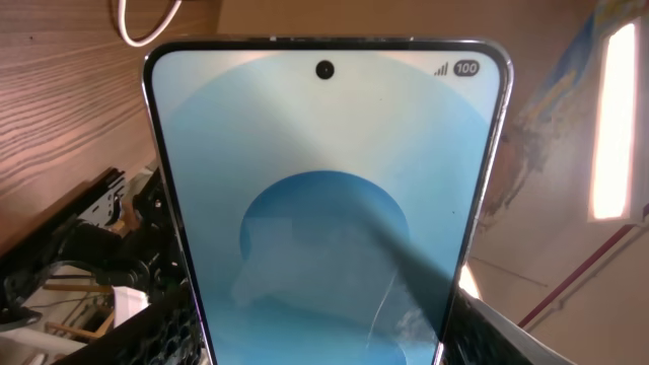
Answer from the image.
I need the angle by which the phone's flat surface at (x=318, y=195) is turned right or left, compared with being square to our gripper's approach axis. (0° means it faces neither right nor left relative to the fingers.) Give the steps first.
Normal (right, down, forward): (0.00, 0.43, -0.90)
Fingers: (0.01, -0.44, 0.90)
Result: 0°
